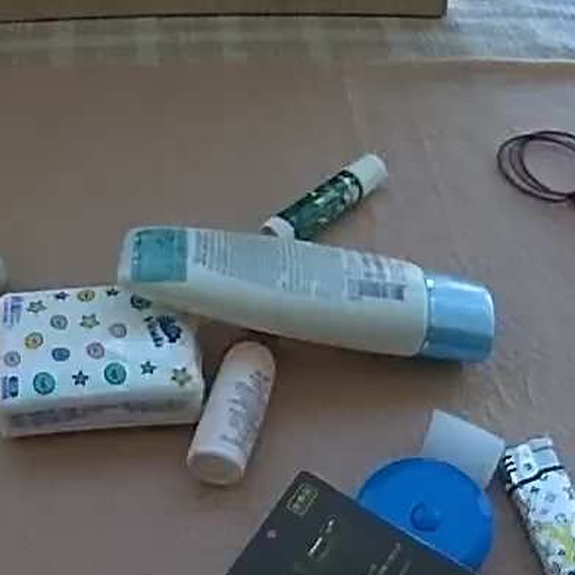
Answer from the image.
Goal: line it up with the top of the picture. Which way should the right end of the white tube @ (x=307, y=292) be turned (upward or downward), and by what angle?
turn it up by 11°
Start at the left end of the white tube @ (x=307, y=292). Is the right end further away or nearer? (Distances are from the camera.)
further away
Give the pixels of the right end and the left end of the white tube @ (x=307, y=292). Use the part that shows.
(x=494, y=328) and (x=120, y=256)
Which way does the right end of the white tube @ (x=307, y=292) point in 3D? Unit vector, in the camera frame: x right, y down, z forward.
[0.97, 0.19, 0.14]
